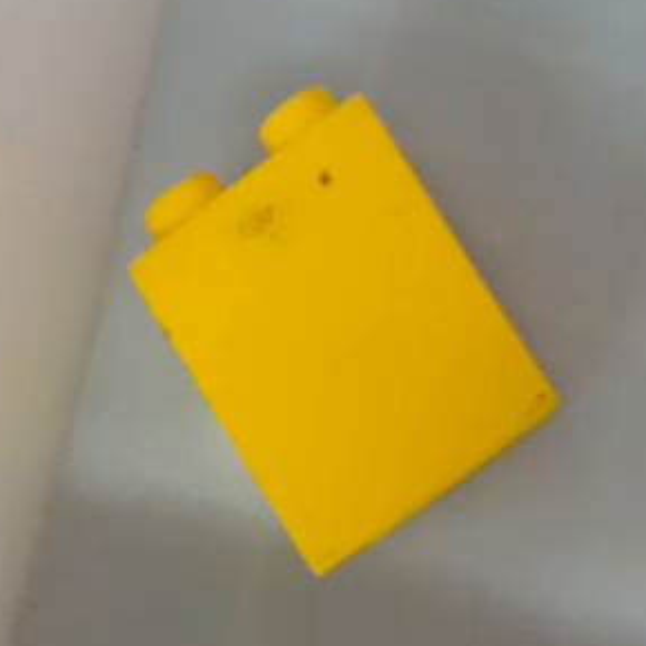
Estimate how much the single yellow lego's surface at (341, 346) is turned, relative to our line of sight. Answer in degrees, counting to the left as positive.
9
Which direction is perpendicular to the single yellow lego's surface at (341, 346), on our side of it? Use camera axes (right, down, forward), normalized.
x=-0.16, y=-0.08, z=-0.98
